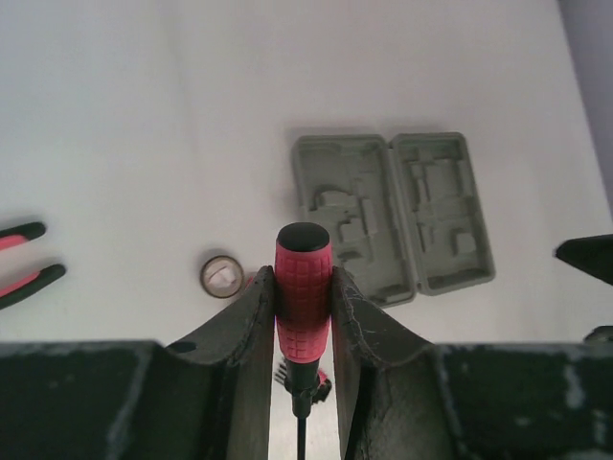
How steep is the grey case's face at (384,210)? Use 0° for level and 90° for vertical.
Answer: 2 degrees
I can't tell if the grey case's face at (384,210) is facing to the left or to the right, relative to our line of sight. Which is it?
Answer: right
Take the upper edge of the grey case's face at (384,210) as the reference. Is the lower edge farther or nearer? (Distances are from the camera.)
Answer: nearer
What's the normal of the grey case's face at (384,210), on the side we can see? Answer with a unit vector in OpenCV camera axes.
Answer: (0.34, -0.17, -0.92)
